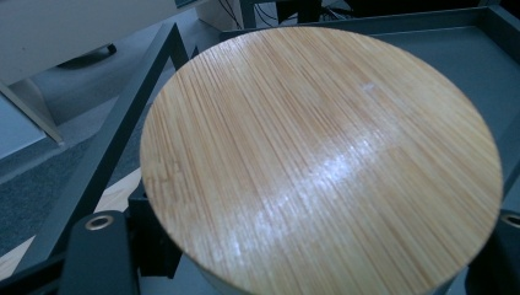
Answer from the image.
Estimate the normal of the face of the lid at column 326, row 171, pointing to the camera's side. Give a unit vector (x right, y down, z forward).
[-0.06, -0.56, -0.82]
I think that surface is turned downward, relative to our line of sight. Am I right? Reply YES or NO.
NO
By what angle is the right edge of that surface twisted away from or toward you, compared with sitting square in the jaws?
4° toward me
